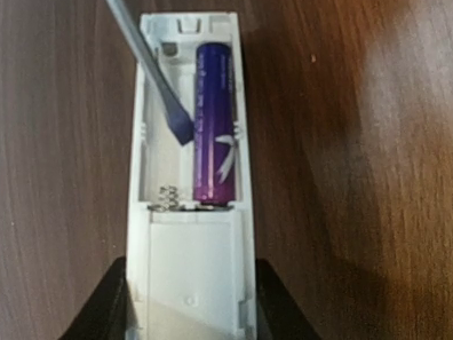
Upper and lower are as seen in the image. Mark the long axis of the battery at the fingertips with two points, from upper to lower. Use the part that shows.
(216, 42) and (214, 205)

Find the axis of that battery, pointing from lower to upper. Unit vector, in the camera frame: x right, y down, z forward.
(0.00, -0.97, 0.25)

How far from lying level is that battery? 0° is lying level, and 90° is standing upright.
18 deg

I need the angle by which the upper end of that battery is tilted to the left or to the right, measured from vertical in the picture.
1 deg right

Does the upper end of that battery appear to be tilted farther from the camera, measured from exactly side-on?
Yes

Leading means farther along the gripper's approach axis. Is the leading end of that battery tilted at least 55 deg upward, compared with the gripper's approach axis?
No

